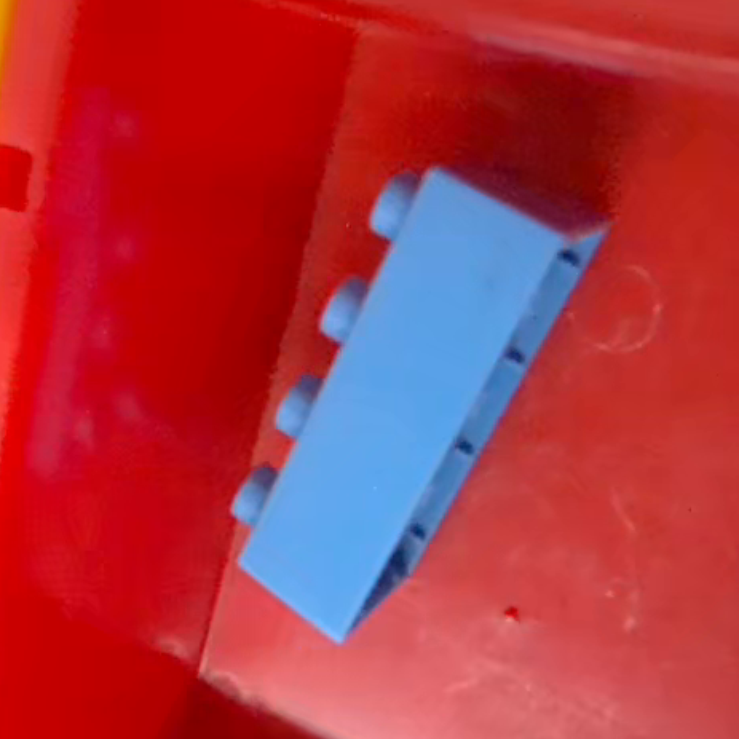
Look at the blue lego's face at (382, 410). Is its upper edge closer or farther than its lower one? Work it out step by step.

Normal (right, down, forward): (-0.32, 0.17, -0.93)
Result: Closer.

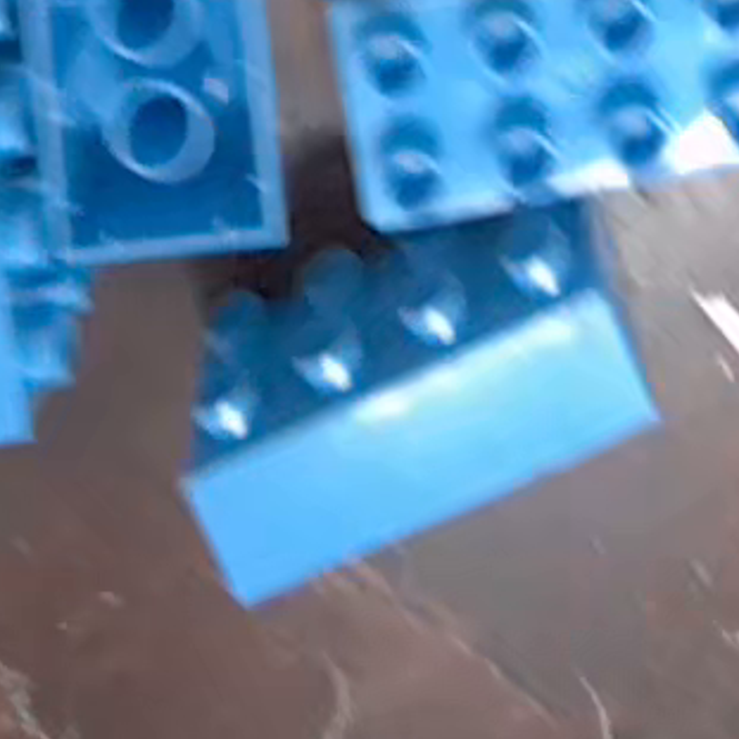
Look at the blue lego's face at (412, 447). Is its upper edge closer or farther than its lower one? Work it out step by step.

Normal (right, down, forward): (-0.01, 0.56, -0.83)
Result: Closer.

